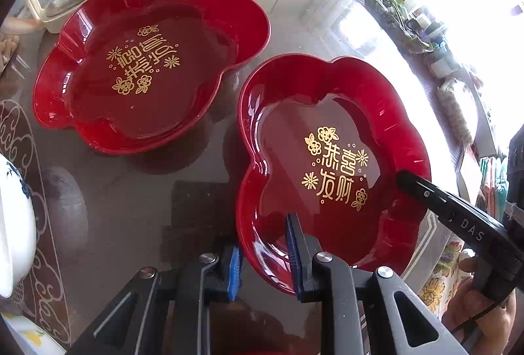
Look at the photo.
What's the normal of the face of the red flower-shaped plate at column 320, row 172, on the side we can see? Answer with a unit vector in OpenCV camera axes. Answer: (0.25, -0.12, -0.96)
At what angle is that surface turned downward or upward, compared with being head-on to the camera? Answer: up by 10°
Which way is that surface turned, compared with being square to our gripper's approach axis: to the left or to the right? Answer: right
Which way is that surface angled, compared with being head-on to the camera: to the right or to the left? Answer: right
